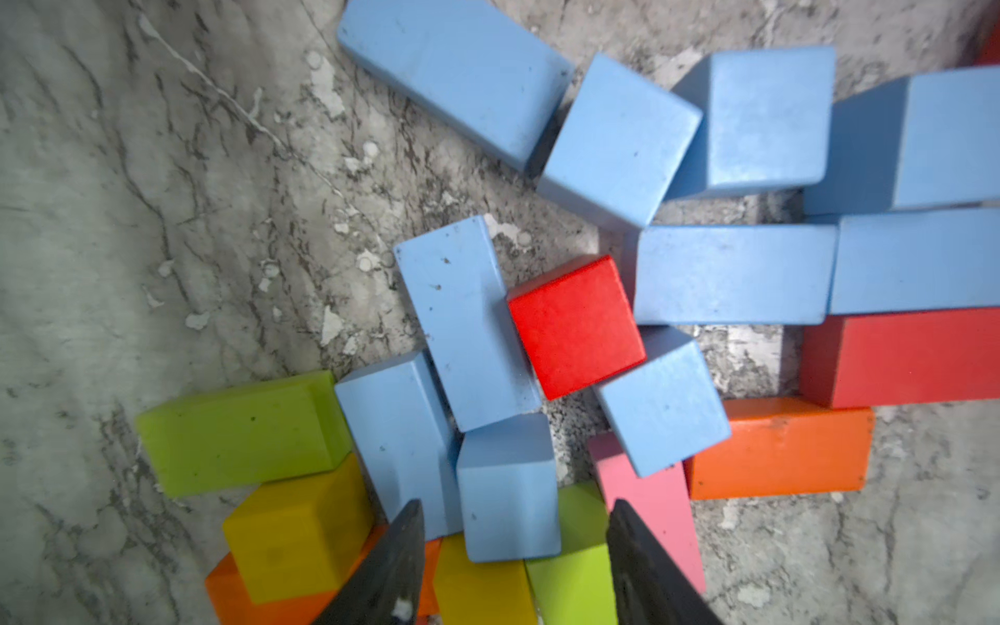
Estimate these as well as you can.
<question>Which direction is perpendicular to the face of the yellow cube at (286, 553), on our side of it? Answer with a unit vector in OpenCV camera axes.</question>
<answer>(0.02, 0.21, -0.98)</answer>
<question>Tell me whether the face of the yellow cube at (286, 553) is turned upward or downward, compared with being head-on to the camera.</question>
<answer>downward</answer>
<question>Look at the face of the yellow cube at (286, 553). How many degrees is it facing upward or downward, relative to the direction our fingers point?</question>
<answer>upward by 14°</answer>
